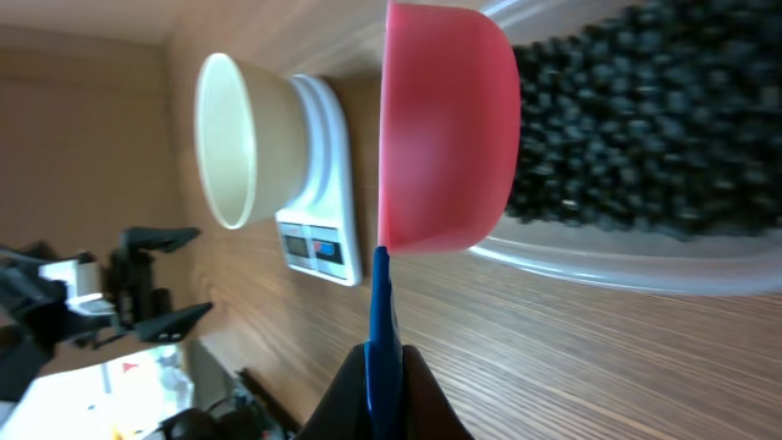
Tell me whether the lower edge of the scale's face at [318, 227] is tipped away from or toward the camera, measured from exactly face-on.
Away from the camera
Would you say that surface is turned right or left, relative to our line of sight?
Left
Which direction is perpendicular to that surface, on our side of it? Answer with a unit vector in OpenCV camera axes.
[-0.76, 0.22, -0.61]
